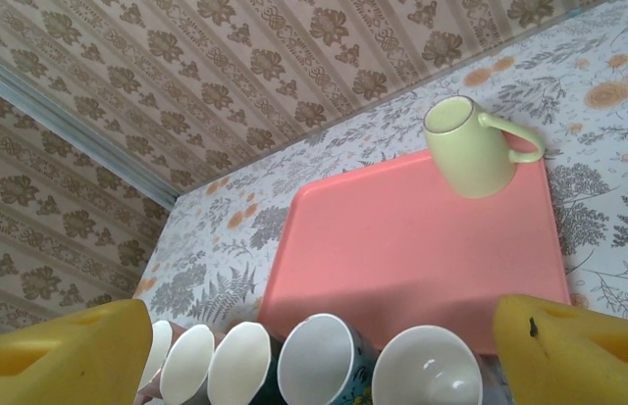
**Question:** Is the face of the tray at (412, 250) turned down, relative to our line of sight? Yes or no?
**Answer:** no

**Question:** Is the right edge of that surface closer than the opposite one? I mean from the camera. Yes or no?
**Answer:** yes

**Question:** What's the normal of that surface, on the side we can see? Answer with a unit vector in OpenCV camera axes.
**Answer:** (-0.59, -0.54, -0.60)

